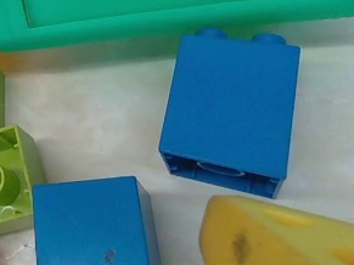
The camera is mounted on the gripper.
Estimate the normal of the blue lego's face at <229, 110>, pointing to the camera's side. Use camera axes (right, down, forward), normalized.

[-0.07, -0.25, -0.97]

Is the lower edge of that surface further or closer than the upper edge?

Closer

